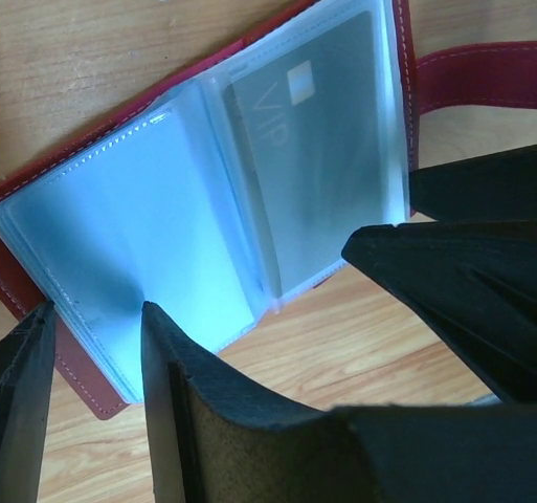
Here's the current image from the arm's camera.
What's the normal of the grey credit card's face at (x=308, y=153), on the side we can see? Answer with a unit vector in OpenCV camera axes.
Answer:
[0.59, 0.39, -0.70]
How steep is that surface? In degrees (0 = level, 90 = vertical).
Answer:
3 deg
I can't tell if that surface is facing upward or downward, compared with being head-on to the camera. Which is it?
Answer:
downward
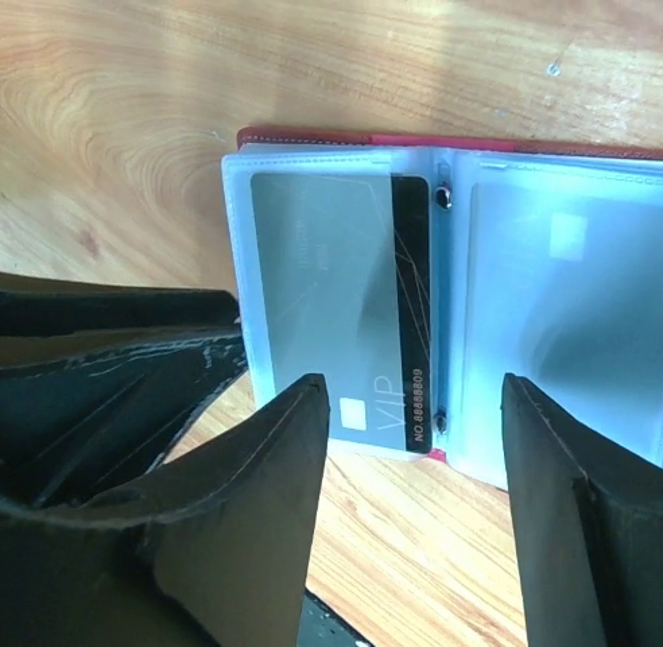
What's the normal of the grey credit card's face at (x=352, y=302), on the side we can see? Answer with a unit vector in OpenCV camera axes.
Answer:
[-0.52, 0.35, -0.78]
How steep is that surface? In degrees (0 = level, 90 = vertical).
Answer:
11 deg
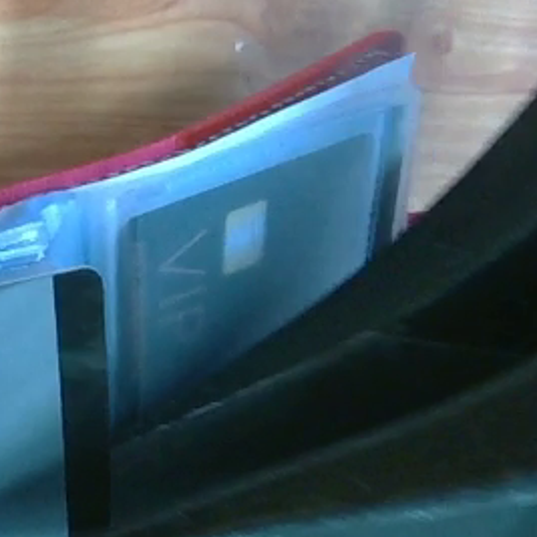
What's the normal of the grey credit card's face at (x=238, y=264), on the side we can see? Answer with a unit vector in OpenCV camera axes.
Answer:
[0.63, 0.18, -0.75]
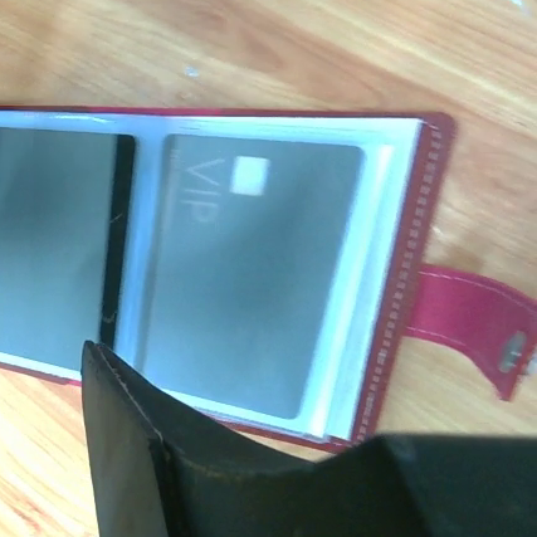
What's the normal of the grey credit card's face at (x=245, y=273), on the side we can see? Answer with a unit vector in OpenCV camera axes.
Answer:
[-0.02, 0.20, -0.98]
